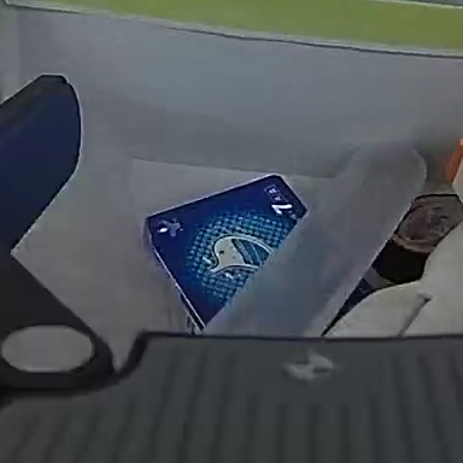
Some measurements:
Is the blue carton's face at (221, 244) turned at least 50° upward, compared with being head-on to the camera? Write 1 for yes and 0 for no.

0

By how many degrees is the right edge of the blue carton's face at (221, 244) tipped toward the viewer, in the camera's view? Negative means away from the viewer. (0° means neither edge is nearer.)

-7

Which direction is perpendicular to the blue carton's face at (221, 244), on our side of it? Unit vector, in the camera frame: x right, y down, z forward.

(0.11, -0.58, -0.80)

